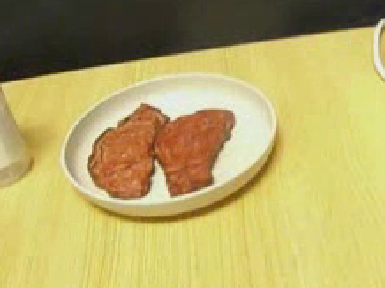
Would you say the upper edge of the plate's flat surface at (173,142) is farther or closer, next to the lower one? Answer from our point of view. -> Farther
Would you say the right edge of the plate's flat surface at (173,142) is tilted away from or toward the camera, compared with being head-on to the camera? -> Toward
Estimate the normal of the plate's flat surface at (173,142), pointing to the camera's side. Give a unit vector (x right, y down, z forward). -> [-0.16, -0.73, -0.66]
